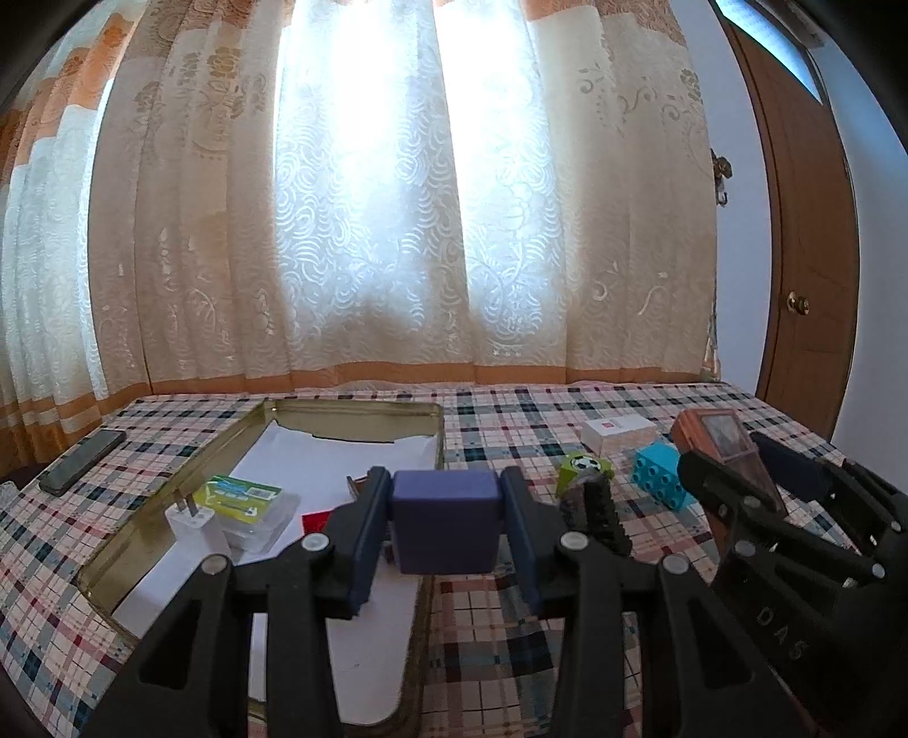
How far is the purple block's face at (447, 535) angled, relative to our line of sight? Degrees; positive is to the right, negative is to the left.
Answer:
-3
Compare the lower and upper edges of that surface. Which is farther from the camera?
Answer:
lower
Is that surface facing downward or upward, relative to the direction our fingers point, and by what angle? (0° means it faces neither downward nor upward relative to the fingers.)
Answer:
8° down
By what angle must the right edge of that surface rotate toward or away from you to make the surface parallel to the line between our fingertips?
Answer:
turn it 3° away from me
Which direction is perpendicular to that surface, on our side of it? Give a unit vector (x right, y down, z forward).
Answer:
[-0.01, 0.34, -0.94]
